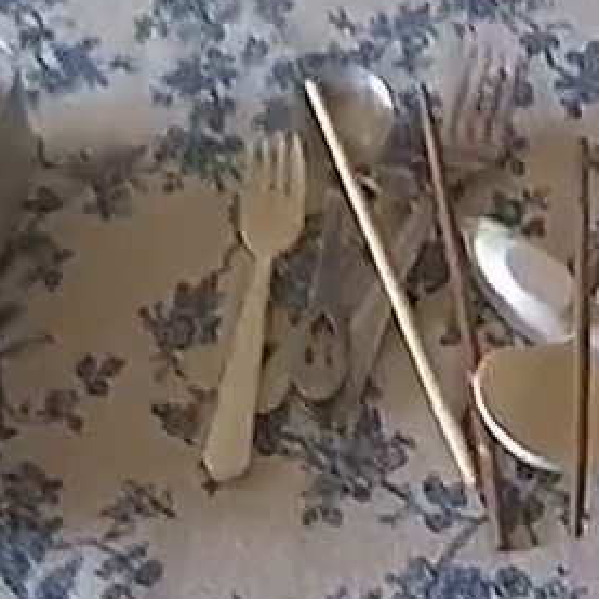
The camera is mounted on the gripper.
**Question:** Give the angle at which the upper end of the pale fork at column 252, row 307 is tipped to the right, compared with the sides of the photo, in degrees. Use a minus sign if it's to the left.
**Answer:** 10

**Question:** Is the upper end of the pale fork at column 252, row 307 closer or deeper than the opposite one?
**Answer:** Deeper.

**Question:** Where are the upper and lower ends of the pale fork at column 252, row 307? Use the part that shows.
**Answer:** column 283, row 131 and column 218, row 481

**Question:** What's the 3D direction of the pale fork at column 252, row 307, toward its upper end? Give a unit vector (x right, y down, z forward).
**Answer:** x=0.09, y=-0.69, z=0.72

